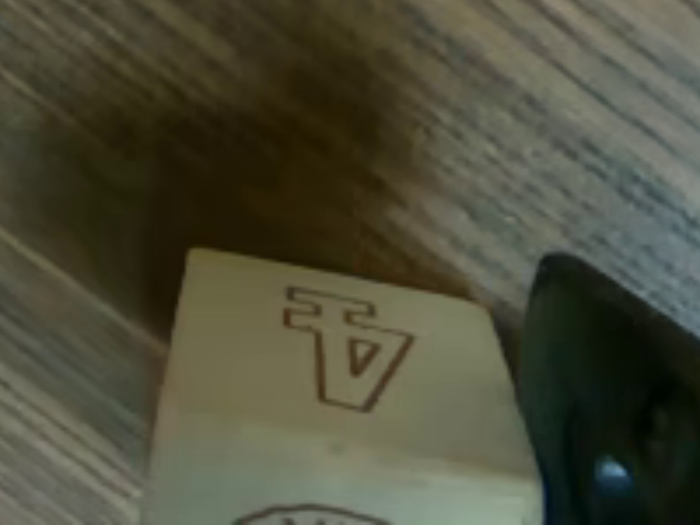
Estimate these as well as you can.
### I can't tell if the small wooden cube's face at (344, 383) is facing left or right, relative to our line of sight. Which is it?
Right

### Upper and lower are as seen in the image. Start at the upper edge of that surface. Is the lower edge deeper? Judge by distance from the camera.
No

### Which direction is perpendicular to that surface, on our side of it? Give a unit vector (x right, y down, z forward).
x=0.18, y=-0.89, z=-0.42

